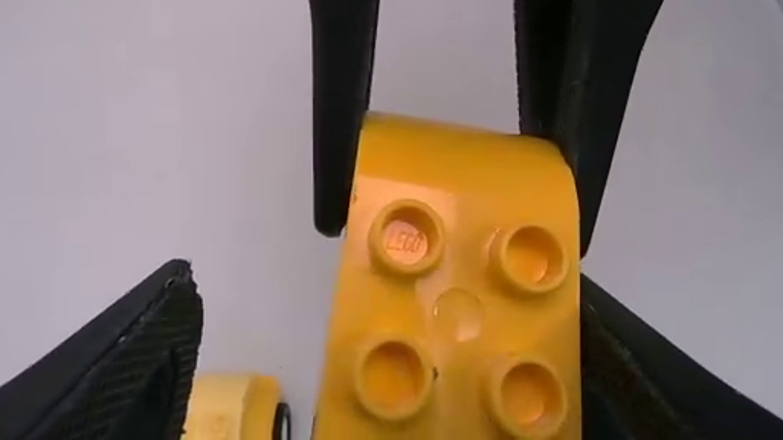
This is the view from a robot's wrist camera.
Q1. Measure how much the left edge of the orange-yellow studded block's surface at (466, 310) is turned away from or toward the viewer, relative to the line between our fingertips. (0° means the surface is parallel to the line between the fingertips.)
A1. 4 deg toward

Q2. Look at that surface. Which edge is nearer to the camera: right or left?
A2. left

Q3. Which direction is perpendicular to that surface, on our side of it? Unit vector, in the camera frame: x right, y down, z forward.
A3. (0.12, -0.19, -0.98)

